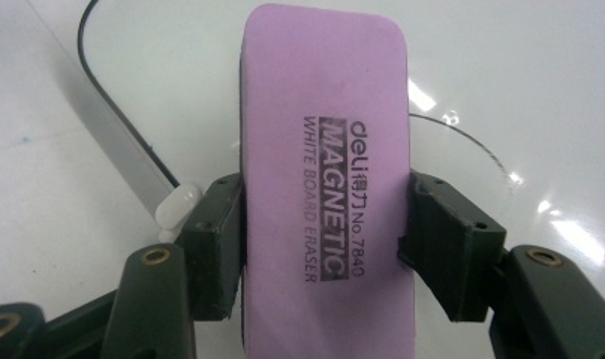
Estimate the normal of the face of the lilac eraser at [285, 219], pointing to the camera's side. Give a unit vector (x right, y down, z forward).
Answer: x=0.17, y=-0.05, z=-0.98
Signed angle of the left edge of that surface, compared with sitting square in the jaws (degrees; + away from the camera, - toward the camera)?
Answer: -9
